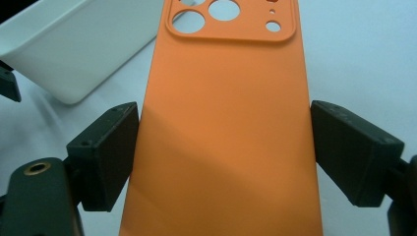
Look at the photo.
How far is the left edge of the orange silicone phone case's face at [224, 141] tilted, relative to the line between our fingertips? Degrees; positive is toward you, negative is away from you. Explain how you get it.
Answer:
Normal (right, down, forward): (-0.04, -0.28, -0.96)
Line between the fingertips: (1.00, 0.01, 0.01)
Result: -3
